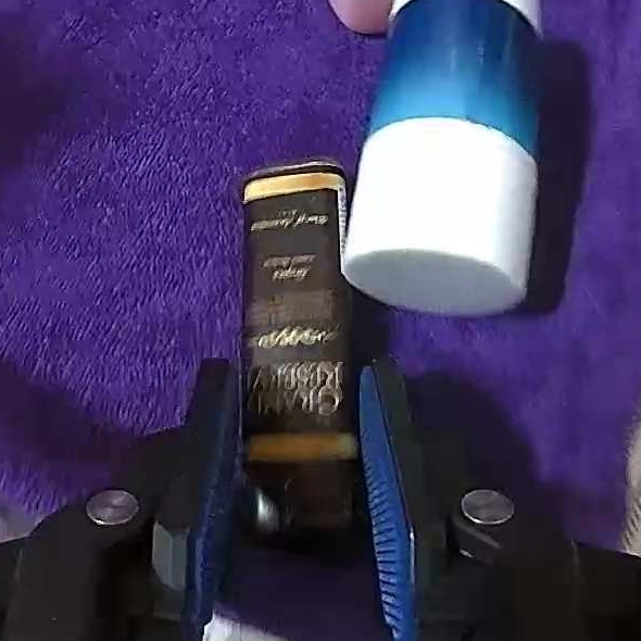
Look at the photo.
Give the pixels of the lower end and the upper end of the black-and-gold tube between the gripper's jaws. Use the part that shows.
304,538 and 294,162
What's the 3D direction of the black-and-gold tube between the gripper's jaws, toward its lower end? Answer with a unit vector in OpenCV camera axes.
[0.04, 0.96, -0.28]
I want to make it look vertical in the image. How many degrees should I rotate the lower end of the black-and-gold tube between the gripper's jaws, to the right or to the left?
Turn it 2 degrees to the left
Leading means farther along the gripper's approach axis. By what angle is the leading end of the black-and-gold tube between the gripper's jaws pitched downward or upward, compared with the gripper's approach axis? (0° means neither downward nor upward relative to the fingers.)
49 degrees upward
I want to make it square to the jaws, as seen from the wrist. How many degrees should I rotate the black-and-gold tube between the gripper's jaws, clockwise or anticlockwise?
Turn it 2 degrees clockwise
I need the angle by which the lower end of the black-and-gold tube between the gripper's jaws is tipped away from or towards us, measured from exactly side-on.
15 degrees towards us
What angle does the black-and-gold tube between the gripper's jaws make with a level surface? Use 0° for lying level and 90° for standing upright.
1 degree
